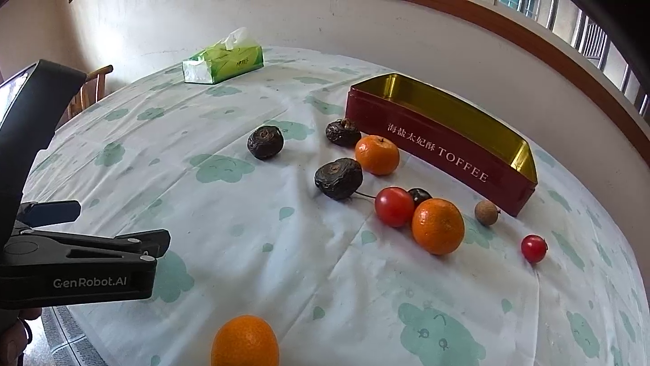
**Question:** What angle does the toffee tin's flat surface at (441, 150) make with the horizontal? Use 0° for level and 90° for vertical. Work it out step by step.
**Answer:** Normal (right, down, forward): [-0.49, 0.46, -0.74]
Up: [0.10, -0.78, -0.61]
Result: 88 degrees.

